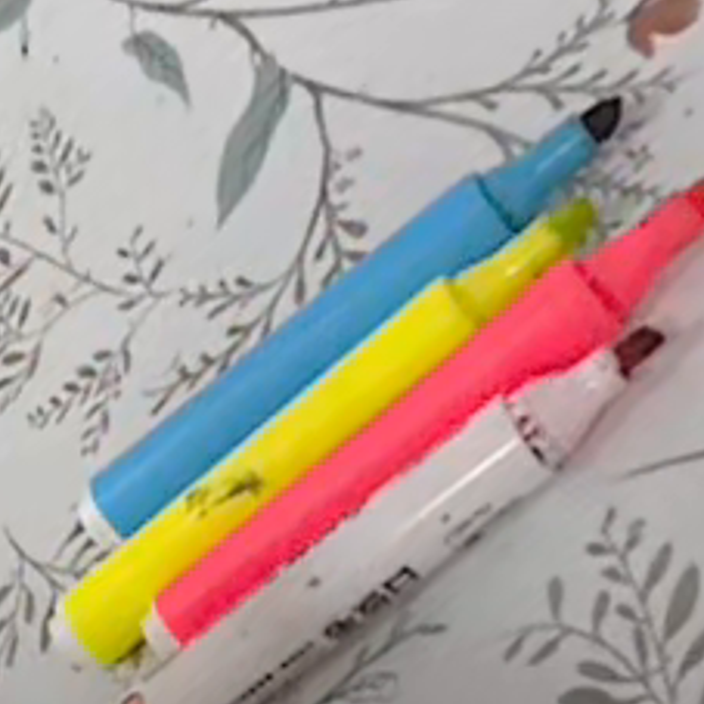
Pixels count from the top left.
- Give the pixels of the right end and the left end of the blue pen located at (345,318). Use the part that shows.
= (624,102) and (84,521)
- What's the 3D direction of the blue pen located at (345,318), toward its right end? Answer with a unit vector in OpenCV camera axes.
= x=0.80, y=-0.57, z=-0.21
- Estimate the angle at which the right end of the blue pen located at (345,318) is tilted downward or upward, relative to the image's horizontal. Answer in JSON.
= {"direction": "up", "degrees": 38}
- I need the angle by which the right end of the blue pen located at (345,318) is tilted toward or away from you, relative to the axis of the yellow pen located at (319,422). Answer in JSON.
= {"direction": "none", "degrees": 0}
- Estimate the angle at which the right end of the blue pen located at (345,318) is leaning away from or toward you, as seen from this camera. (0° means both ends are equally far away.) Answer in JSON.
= {"direction": "toward", "degrees": 12}
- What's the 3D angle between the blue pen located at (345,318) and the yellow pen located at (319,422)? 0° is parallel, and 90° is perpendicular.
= 2 degrees
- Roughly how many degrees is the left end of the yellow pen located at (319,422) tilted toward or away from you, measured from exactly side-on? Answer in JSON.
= {"direction": "away", "degrees": 14}
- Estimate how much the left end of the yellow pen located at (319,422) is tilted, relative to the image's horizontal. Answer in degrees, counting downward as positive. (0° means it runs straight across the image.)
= 39
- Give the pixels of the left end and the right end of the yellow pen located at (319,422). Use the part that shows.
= (62,632) and (590,201)
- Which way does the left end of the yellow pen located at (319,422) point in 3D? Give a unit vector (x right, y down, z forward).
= x=-0.77, y=0.60, z=0.21
